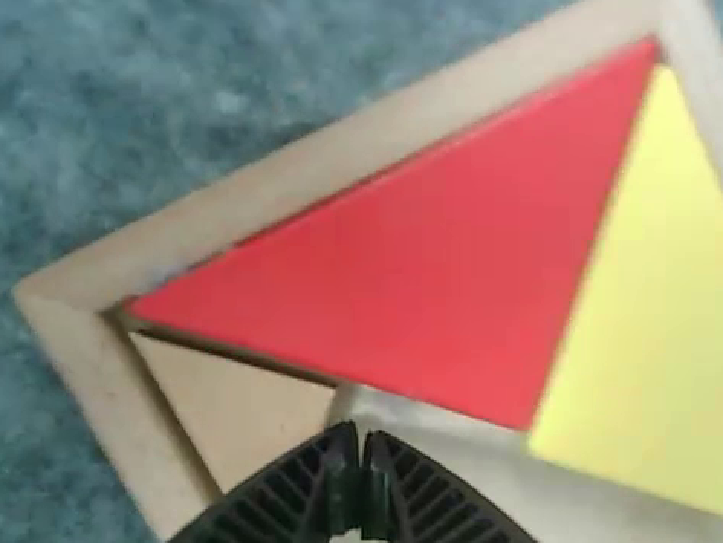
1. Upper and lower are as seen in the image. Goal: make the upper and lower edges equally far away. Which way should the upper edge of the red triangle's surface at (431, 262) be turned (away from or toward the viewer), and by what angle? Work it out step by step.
Normal (right, down, forward): x=0.04, y=0.02, z=-1.00
Result: 0°
